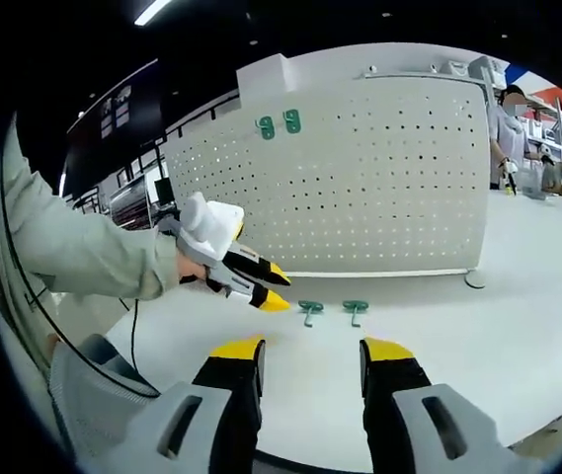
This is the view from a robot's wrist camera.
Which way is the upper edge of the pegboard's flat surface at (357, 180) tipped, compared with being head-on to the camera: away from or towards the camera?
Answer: Towards the camera.
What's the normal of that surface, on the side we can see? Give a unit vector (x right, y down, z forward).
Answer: [-0.38, 0.42, -0.82]
